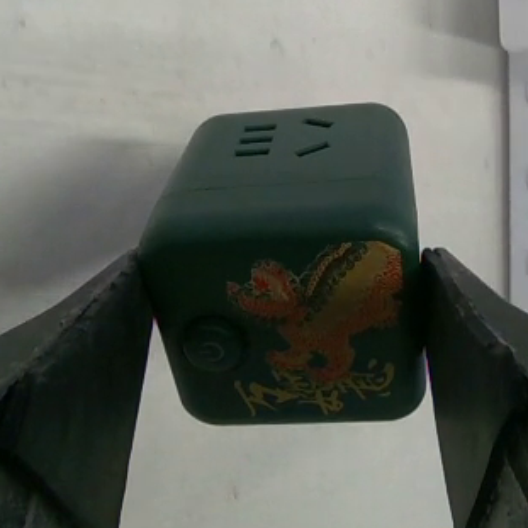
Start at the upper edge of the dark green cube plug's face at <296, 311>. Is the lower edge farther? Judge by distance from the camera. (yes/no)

Yes.

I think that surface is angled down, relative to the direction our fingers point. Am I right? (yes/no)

No.

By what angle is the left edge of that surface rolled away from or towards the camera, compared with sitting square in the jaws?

Away by 4 degrees.

